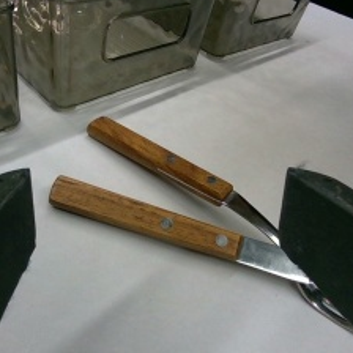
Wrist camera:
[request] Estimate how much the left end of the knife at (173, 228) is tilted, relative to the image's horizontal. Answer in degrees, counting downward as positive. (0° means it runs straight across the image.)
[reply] -18
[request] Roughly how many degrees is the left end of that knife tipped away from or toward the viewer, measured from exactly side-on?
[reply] toward the viewer by 3 degrees
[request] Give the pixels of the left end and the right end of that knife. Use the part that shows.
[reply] (51, 189) and (311, 272)
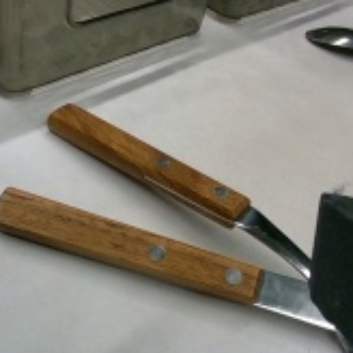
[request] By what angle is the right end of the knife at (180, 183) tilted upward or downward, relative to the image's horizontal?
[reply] downward by 29 degrees
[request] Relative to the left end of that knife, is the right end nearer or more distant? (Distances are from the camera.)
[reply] nearer
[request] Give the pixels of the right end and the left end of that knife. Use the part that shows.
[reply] (319, 259) and (51, 111)
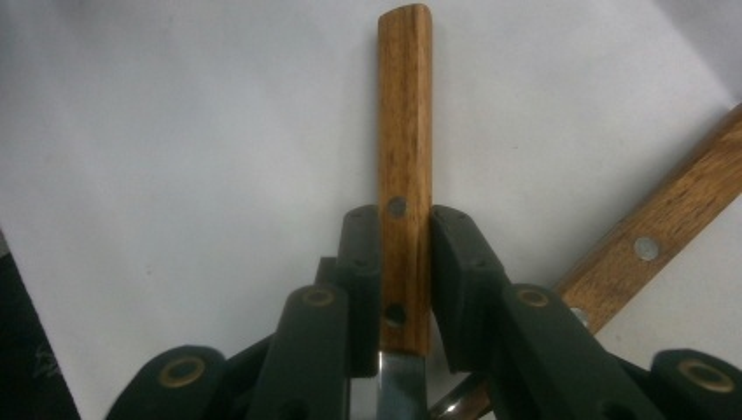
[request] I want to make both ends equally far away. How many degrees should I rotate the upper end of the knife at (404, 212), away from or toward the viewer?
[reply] turn it toward the viewer by 8 degrees
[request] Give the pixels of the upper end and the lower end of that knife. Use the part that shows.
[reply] (404, 5) and (404, 419)
